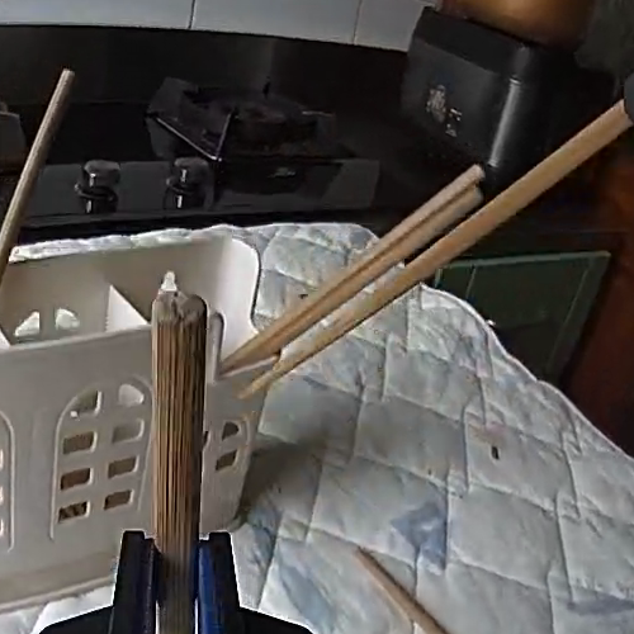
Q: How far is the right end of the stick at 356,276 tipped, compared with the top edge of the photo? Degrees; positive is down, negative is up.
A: -37
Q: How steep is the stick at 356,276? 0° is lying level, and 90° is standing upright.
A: 50 degrees.
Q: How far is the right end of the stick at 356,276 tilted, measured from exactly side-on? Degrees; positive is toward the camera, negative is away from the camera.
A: 8
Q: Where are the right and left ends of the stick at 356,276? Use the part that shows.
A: 487,177 and 223,375
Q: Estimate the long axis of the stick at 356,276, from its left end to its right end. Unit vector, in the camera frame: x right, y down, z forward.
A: x=0.79, y=-0.58, z=-0.20
